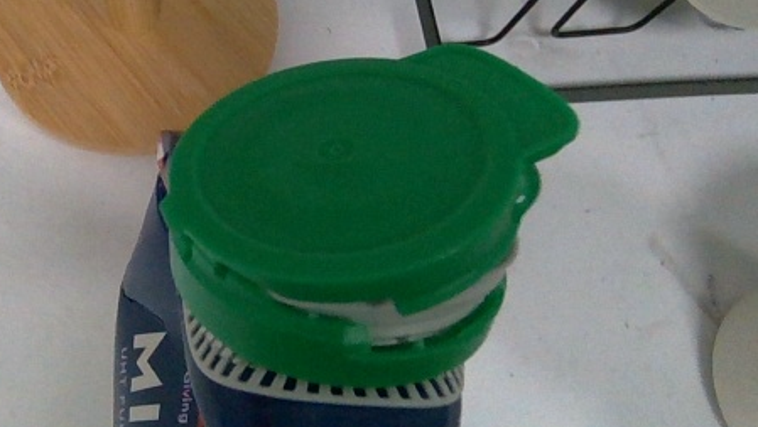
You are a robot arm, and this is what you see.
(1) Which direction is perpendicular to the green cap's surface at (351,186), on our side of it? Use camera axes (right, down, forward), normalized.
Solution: x=0.03, y=-0.61, z=-0.79
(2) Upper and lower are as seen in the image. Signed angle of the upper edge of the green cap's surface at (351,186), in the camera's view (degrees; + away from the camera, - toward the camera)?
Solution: 40
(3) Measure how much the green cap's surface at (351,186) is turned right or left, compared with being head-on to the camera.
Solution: 0°
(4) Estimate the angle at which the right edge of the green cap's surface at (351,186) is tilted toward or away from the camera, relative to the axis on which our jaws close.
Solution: 10° toward
